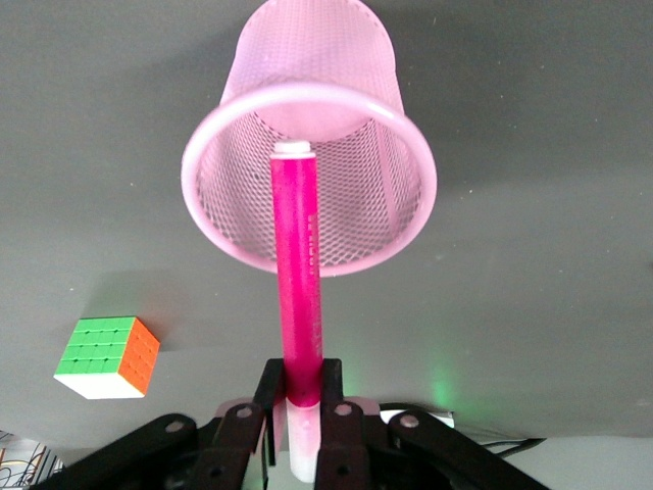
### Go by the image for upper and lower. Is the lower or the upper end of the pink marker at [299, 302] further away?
The lower end.

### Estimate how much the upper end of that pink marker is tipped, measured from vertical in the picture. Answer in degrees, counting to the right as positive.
-2

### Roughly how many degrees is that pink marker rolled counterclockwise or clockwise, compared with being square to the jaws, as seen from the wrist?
0 degrees.

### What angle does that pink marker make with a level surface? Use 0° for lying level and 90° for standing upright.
30 degrees.

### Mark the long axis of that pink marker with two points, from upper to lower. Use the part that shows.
[292, 140] and [307, 481]

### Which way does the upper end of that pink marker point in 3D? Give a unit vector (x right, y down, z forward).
x=-0.01, y=-0.95, z=-0.32

